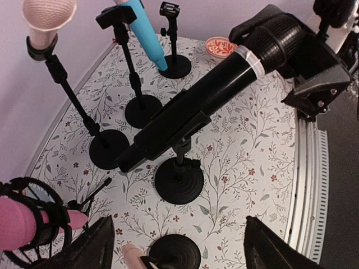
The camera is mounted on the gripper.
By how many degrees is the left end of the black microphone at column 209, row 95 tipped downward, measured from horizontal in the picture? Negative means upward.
40
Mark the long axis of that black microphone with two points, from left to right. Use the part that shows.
column 121, row 170 and column 298, row 22
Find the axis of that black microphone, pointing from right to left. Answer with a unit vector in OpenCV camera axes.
x=-0.75, y=0.62, z=0.23
